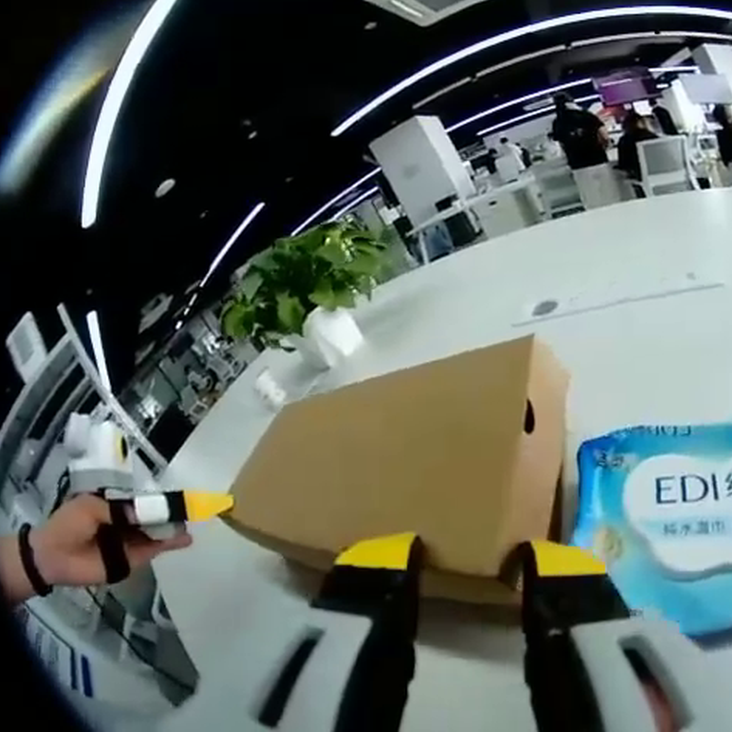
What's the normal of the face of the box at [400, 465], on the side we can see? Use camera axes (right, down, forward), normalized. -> x=-0.59, y=-0.71, z=-0.39
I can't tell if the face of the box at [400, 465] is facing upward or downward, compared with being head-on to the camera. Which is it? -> upward
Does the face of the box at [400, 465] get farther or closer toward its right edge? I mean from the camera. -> closer
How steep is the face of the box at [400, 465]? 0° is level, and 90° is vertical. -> 5 deg
